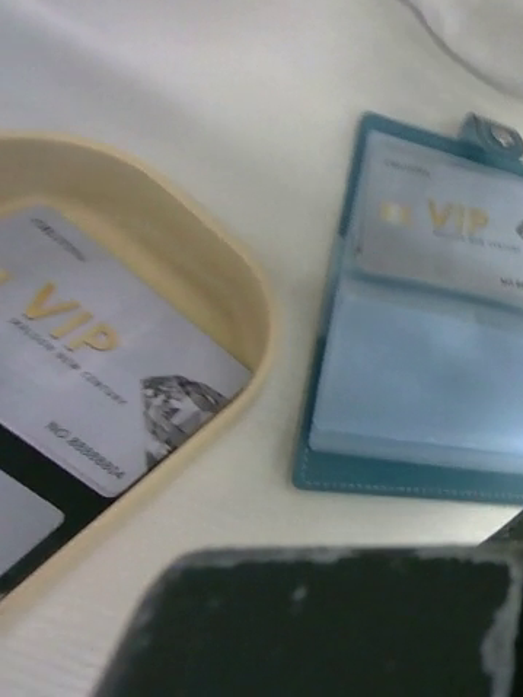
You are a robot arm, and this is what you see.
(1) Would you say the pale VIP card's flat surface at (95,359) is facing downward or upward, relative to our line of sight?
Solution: upward
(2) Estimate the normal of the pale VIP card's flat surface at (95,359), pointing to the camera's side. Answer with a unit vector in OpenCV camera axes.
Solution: (0.09, -0.30, -0.95)
